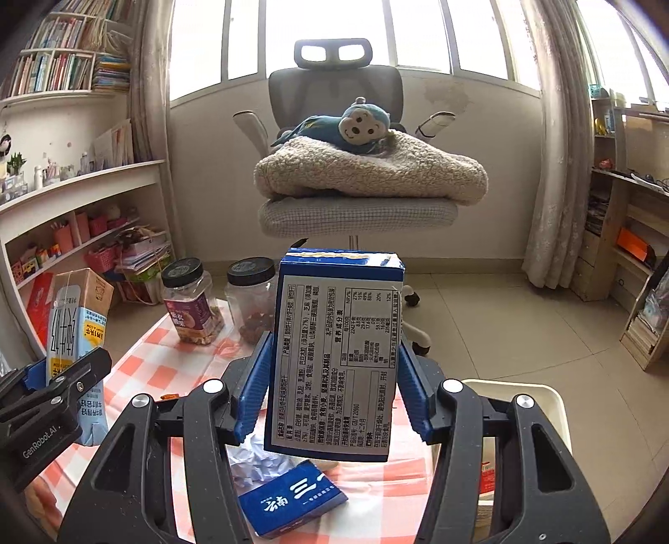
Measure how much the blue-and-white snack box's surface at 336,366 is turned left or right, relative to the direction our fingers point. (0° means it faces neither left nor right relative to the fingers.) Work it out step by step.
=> Normal (right, down, forward): x=-0.11, y=-0.25, z=-0.96
Fingers: x=0.00, y=-0.25, z=0.97
Result: Left by 7 degrees
